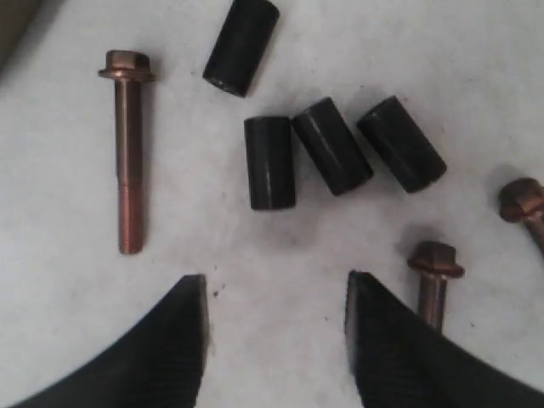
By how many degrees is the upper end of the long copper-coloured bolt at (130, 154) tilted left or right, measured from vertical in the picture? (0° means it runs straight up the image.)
Left by 1 degree.
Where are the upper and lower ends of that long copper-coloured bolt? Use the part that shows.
(127, 51) and (132, 253)
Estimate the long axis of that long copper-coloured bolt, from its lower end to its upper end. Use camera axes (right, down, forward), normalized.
(0.02, -0.98, -0.18)
